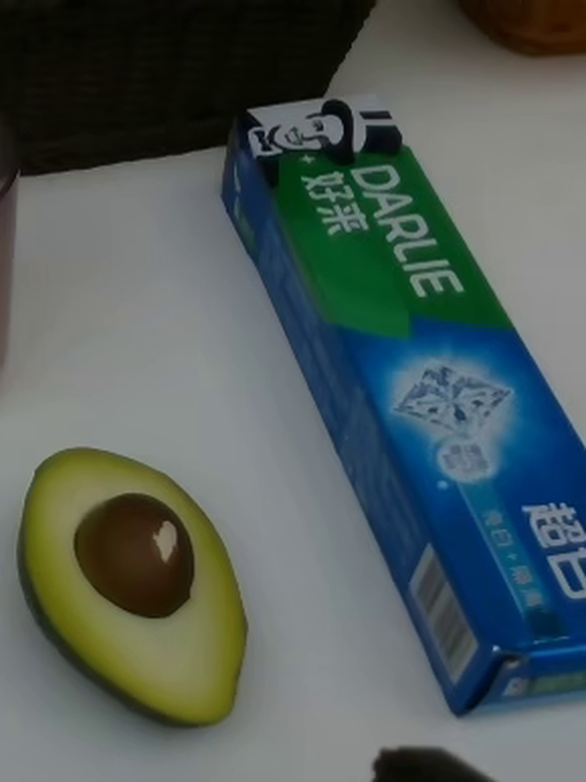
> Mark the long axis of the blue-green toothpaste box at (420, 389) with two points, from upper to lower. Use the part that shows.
(287, 92) and (560, 699)
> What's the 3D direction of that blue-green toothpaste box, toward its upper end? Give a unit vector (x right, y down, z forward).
[-0.29, -0.79, 0.55]
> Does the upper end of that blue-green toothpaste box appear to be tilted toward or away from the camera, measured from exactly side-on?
away
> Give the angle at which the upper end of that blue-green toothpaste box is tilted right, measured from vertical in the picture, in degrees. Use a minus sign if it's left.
-24
